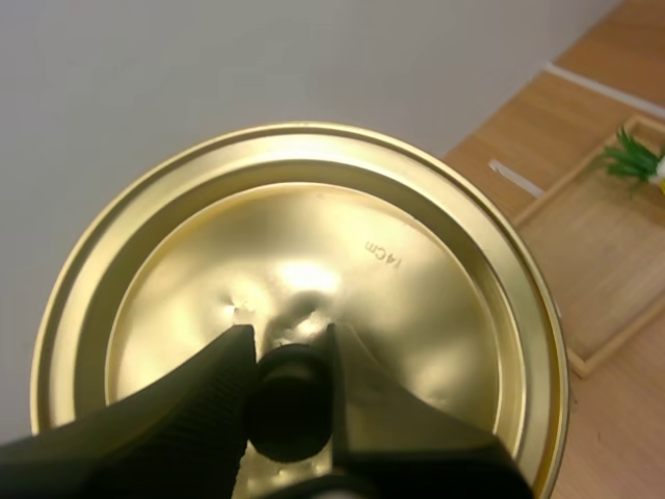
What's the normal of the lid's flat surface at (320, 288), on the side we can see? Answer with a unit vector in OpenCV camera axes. x=0.03, y=-0.05, z=-1.00
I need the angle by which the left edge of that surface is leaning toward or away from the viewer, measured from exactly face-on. 0 deg
